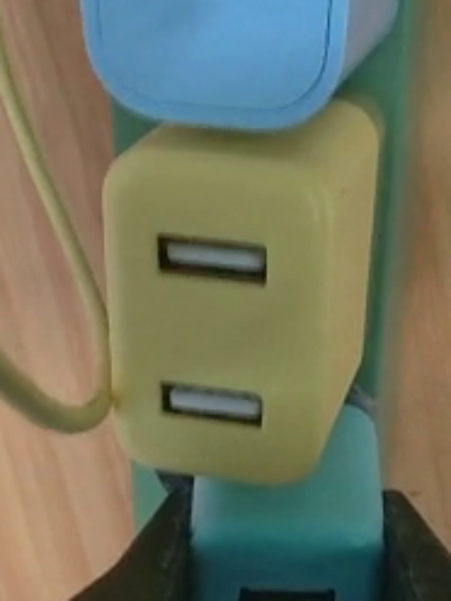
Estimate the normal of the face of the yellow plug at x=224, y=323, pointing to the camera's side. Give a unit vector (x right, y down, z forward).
x=-0.16, y=0.37, z=-0.91
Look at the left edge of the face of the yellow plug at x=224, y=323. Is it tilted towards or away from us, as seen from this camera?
away
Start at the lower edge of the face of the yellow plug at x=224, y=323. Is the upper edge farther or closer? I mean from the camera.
closer
